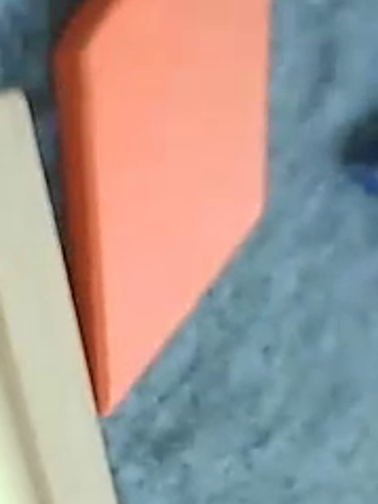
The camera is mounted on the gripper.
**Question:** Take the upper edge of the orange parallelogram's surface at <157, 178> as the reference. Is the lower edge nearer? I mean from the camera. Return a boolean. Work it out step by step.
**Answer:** Normal (right, down, forward): x=0.51, y=0.23, z=-0.83
Result: False

